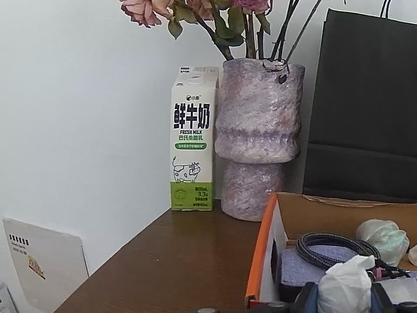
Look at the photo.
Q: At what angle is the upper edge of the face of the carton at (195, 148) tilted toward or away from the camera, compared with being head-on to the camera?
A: toward by 9 deg
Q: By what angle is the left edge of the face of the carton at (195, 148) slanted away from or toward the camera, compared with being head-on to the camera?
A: away by 9 deg
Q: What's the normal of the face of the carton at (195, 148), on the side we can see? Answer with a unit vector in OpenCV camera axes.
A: (-0.12, 0.18, -0.98)
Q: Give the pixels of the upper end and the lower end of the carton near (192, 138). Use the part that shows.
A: (196, 66) and (192, 210)
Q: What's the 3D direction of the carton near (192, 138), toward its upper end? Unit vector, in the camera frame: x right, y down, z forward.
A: (0.01, -0.99, -0.17)
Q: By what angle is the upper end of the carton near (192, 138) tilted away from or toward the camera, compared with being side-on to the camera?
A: toward by 7 deg
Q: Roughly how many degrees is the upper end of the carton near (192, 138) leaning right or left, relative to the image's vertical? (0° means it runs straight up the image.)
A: right by 2 deg
